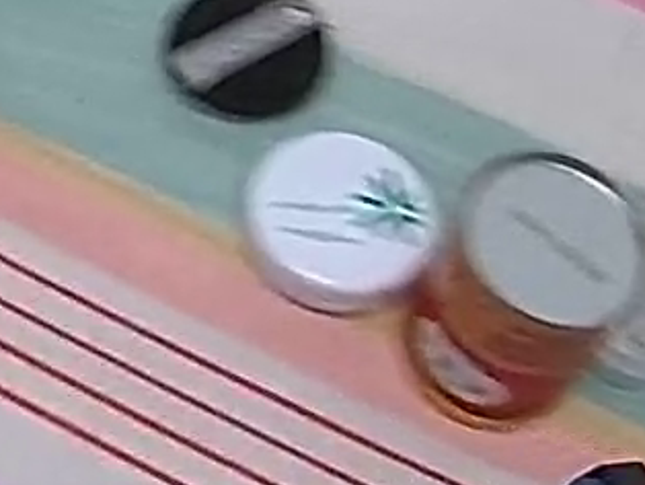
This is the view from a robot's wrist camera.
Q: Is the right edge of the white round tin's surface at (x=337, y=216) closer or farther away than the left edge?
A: farther away
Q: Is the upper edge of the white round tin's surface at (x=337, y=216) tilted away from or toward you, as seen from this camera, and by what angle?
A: away from me by 33 degrees
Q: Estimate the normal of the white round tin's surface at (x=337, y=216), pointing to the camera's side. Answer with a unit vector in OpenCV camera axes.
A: x=0.19, y=-0.51, z=-0.84
